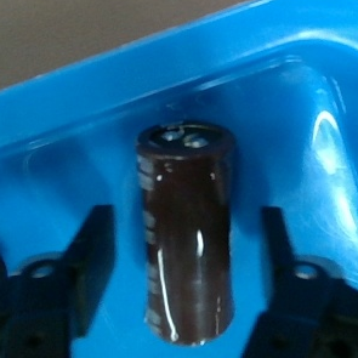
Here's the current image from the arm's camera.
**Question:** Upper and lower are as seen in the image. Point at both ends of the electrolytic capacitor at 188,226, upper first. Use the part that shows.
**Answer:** 188,122 and 188,345

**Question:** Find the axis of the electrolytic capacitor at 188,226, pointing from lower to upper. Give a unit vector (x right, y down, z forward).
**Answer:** [-0.01, -0.92, -0.40]

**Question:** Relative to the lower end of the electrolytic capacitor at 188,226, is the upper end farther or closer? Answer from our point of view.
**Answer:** closer

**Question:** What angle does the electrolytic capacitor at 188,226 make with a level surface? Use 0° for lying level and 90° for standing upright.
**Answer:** 0°

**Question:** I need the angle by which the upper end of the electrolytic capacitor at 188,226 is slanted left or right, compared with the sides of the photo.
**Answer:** 0°

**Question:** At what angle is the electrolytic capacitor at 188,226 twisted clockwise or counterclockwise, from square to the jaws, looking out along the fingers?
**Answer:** clockwise by 2°

